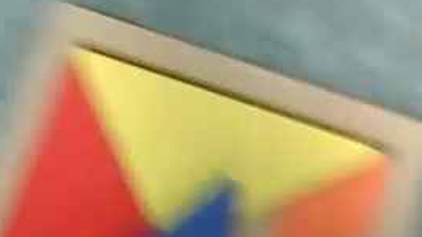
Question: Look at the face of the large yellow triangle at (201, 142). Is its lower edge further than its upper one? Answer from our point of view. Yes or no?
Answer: no

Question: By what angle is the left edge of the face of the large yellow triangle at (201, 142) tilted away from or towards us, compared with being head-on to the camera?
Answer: 20° away

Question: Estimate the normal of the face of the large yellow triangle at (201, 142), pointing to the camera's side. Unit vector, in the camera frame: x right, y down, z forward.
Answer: [-0.30, -0.38, -0.87]

